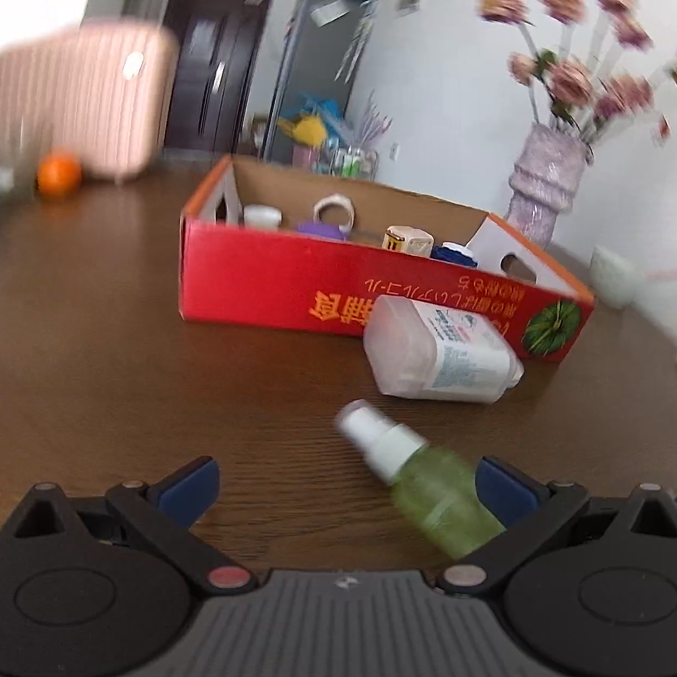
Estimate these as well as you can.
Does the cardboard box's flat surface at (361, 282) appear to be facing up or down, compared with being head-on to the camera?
Down

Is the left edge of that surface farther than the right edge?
No

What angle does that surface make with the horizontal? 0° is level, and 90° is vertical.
89 degrees

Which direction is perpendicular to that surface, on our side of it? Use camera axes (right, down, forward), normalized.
(0.12, 0.59, -0.80)

